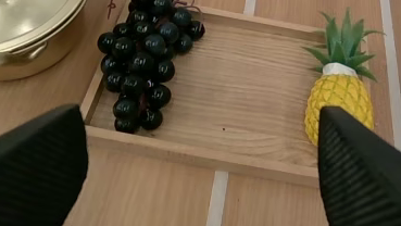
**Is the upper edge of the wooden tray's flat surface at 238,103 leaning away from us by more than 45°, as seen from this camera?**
nope

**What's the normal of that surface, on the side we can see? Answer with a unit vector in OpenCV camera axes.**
x=0.02, y=-0.42, z=-0.91

